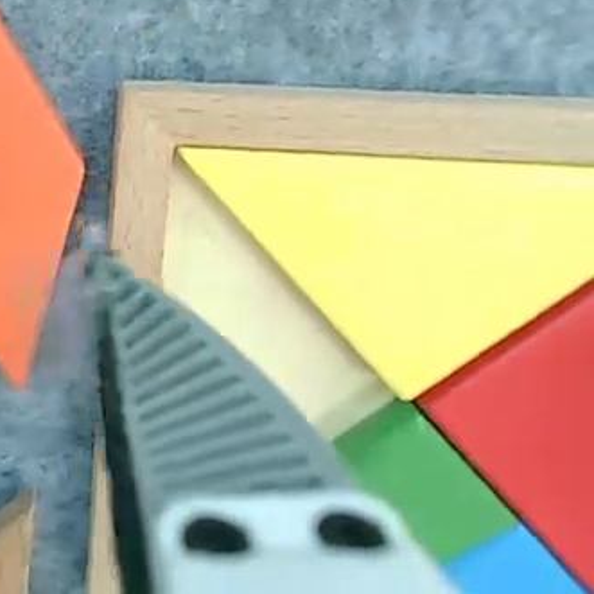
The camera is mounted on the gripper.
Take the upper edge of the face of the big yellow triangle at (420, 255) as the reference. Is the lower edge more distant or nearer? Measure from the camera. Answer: More distant.
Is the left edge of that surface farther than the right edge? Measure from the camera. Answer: No.
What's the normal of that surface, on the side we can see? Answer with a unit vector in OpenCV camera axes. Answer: x=0.27, y=0.44, z=-0.86
